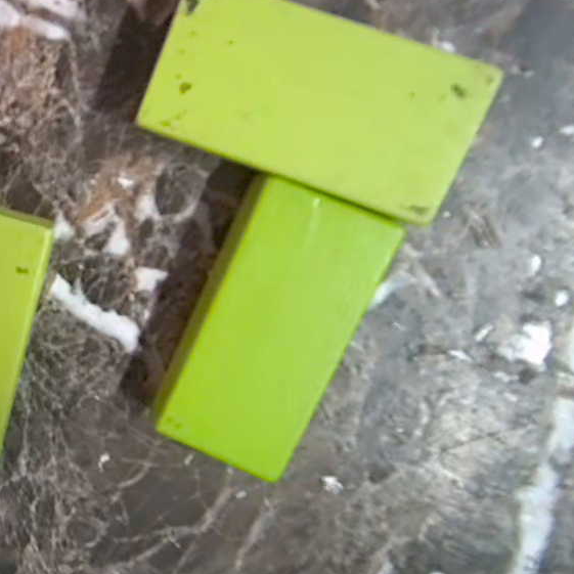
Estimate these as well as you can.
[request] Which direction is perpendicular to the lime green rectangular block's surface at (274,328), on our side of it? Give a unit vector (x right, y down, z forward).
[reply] [0.22, 0.18, -0.96]
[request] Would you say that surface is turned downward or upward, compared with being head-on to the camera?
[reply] Downward.
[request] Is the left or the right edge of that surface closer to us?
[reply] The left edge.
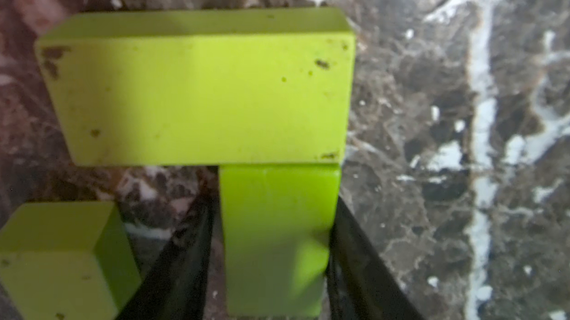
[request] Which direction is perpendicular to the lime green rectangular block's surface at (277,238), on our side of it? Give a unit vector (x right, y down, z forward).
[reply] [0.06, 0.68, -0.73]
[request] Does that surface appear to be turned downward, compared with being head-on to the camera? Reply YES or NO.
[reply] YES
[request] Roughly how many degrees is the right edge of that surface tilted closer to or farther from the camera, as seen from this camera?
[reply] Farther from the camera by 4 degrees.
